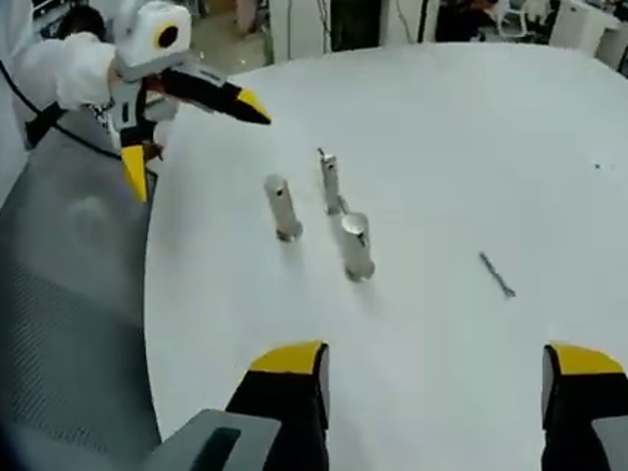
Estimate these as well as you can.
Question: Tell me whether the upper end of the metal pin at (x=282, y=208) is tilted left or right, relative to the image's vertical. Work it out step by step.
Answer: Ends: upper (x=272, y=175); lower (x=292, y=240)
Result: left

